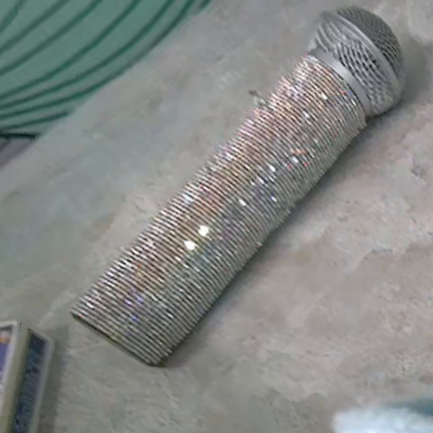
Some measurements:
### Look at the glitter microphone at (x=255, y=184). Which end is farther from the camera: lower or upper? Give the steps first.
Ends: upper (x=389, y=27); lower (x=116, y=346)
Axis, lower to upper (right, down, forward): x=0.63, y=-0.75, z=0.22
Result: upper

